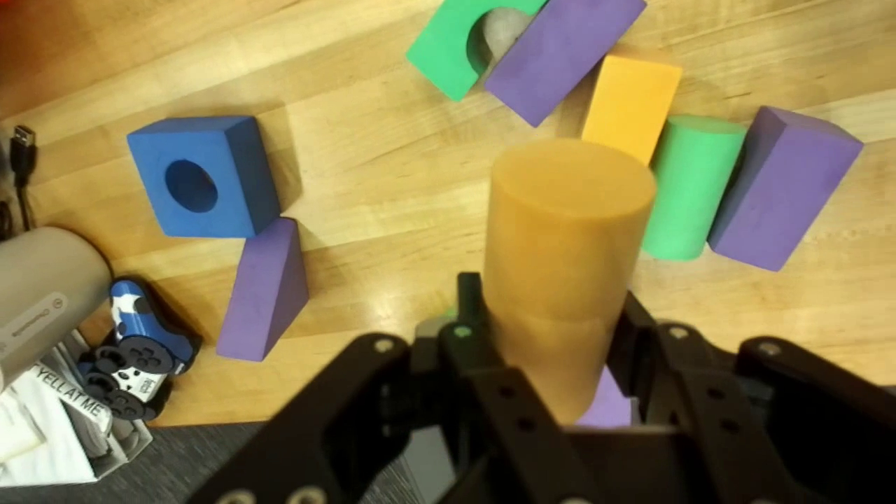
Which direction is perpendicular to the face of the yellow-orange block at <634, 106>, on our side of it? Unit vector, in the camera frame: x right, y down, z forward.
x=-0.20, y=0.53, z=-0.83
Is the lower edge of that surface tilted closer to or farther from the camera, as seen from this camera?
farther
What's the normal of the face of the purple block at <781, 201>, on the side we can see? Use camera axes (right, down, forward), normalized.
x=-0.21, y=0.49, z=-0.84
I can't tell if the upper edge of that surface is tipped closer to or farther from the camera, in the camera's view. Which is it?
closer
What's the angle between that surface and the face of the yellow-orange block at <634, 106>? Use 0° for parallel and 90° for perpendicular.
2 degrees
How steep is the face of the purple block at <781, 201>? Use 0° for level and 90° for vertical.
1 degree
